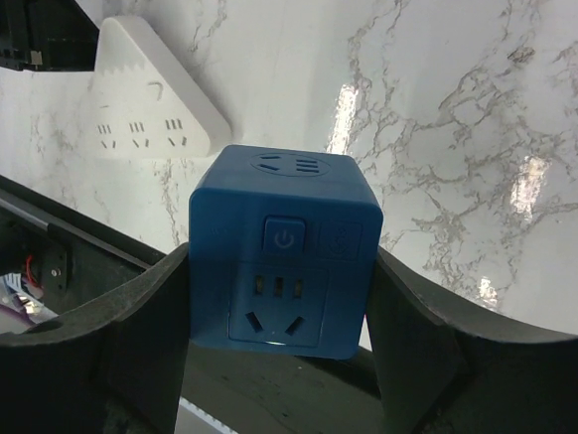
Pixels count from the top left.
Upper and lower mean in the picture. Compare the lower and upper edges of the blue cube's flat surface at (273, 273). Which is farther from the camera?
lower
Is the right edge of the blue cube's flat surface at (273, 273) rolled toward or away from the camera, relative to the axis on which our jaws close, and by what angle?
0 degrees
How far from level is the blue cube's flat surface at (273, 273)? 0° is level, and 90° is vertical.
28 degrees
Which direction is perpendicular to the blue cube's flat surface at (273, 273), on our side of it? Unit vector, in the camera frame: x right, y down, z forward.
(0.01, 0.35, -0.94)
